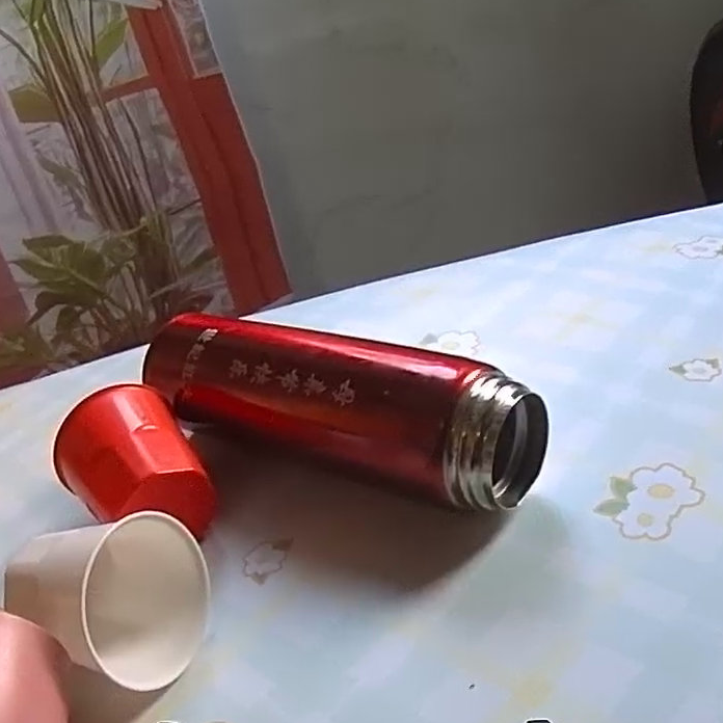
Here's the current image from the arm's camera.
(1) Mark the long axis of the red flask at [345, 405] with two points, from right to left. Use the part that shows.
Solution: [541, 467] and [147, 349]
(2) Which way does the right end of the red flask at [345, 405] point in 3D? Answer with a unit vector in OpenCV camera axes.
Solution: x=0.78, y=0.20, z=-0.59
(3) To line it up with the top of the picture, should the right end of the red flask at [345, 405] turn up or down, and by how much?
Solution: turn it up by 17°
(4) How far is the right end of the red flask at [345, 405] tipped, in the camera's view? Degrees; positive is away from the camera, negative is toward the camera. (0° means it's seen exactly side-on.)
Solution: -39
